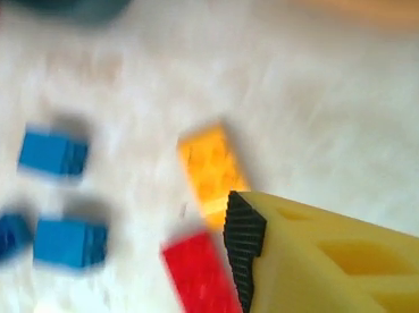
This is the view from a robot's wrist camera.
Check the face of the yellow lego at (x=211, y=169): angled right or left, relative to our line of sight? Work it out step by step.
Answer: Normal (right, down, forward): (-0.25, -0.13, -0.96)
Result: left
